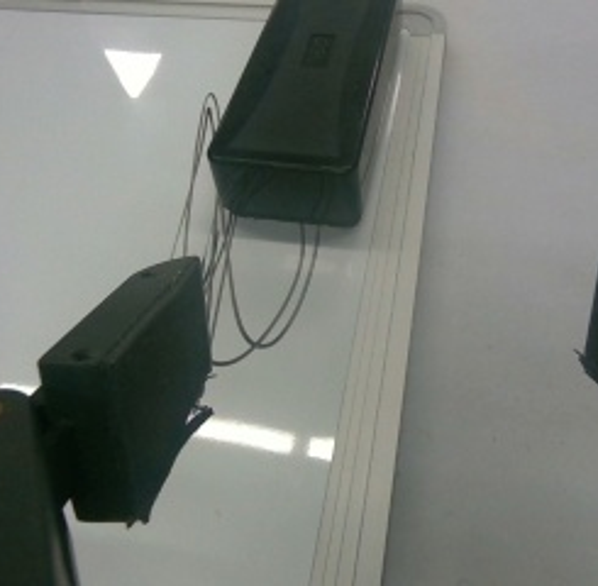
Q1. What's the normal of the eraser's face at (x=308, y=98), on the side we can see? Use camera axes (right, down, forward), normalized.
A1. [-0.13, -0.54, -0.83]

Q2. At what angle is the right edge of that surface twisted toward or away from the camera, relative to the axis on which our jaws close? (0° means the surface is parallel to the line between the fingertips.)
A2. Toward the camera by 2°

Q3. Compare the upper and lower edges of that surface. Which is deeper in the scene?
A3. The upper edge

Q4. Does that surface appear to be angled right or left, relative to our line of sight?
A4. Left

